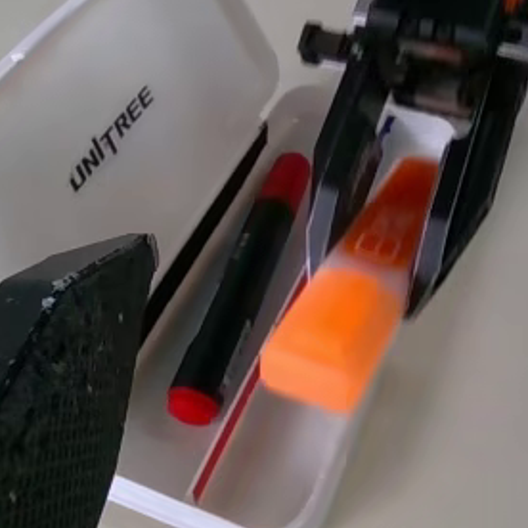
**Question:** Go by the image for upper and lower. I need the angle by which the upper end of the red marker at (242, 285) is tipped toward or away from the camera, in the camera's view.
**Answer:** Away by 35°

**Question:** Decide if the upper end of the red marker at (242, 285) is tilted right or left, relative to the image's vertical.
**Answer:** Right

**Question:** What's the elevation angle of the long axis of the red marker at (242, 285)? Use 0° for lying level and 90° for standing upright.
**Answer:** 2°

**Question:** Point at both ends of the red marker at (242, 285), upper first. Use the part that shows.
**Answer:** (299, 155) and (182, 421)

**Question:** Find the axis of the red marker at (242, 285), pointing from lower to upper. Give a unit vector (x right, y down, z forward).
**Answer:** x=0.31, y=-0.74, z=0.59

